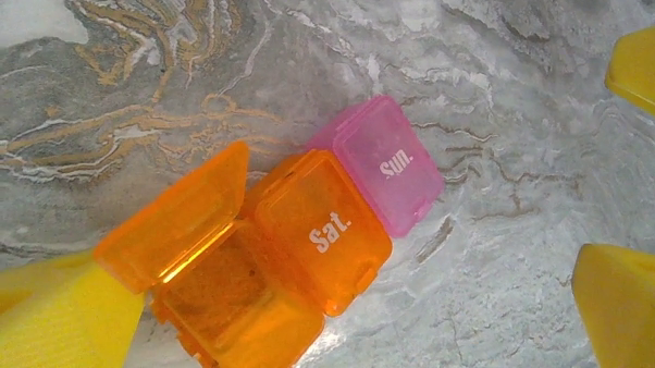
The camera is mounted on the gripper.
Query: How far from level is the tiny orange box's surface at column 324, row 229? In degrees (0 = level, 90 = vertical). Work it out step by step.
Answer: Normal (right, down, forward): (0.50, -0.02, -0.86)
Up: (0.50, 0.00, -0.87)
Result: 2°
